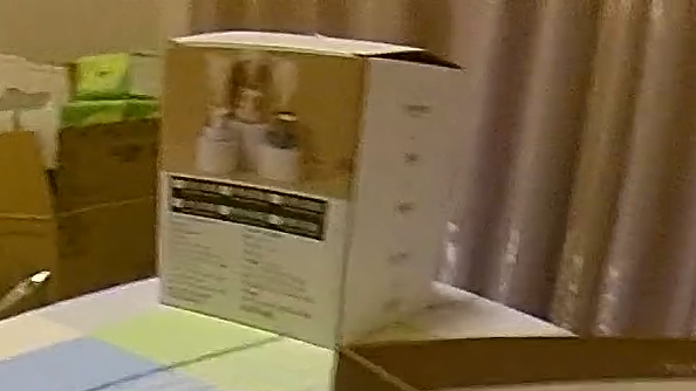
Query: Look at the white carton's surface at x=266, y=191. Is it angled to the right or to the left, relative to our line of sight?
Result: left
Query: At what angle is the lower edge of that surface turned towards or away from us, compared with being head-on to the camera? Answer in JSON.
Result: {"direction": "away", "degrees": 7}
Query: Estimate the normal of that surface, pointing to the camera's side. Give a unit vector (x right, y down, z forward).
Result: x=-0.48, y=0.09, z=-0.87
